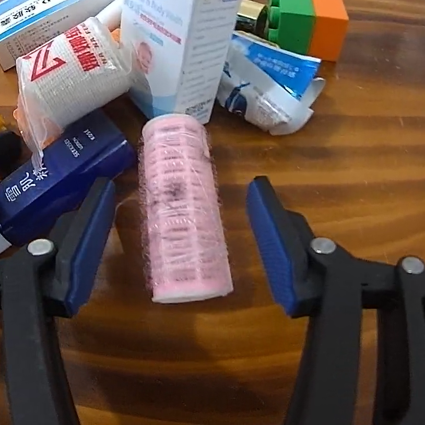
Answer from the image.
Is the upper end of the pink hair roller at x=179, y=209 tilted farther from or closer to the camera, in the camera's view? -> Farther
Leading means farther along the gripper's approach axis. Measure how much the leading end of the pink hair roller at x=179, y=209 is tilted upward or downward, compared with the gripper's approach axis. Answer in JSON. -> {"direction": "up", "degrees": 37}
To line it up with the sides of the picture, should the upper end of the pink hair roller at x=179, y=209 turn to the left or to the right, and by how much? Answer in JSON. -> {"turn": "right", "degrees": 6}
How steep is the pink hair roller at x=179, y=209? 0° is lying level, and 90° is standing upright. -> 2 degrees
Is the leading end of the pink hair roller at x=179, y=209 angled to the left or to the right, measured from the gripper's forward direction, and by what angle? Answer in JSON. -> {"direction": "left", "degrees": 7}
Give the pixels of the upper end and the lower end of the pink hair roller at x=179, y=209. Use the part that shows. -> x=169, y=114 and x=190, y=302
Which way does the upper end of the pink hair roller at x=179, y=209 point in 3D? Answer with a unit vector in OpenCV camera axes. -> (-0.15, -0.94, 0.31)
